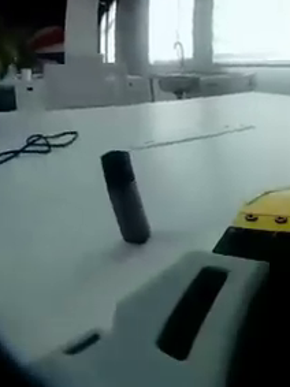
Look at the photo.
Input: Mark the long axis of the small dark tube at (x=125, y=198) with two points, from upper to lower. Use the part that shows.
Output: (x=115, y=150) and (x=140, y=244)
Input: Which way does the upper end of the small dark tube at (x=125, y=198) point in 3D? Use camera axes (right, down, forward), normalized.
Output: (-0.16, -0.88, -0.44)
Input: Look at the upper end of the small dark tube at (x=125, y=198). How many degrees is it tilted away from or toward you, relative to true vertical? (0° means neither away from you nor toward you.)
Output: toward by 2°
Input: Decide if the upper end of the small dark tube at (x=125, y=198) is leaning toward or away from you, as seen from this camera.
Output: toward
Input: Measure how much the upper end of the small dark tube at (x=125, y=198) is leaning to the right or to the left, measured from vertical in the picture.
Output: left by 15°
